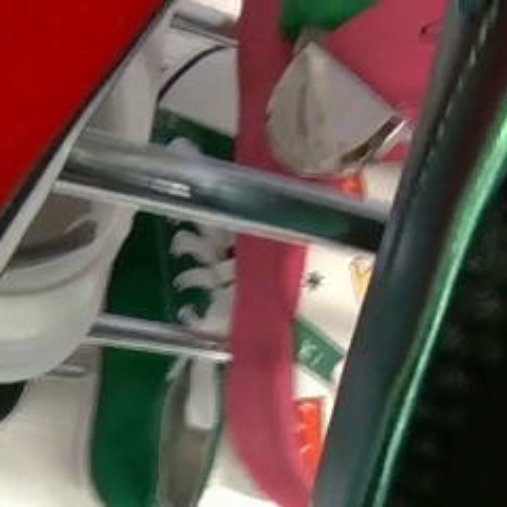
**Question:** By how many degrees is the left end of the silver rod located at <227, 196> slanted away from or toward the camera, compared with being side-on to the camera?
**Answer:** 14° toward

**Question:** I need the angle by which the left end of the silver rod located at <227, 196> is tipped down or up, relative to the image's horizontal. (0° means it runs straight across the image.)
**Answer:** 13° up

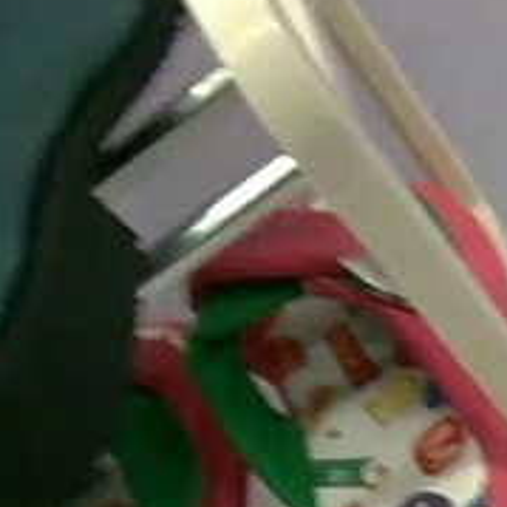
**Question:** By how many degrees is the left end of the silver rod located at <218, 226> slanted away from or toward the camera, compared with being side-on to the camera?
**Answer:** 17° away

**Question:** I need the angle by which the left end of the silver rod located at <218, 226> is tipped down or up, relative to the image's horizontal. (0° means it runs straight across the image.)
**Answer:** 36° down

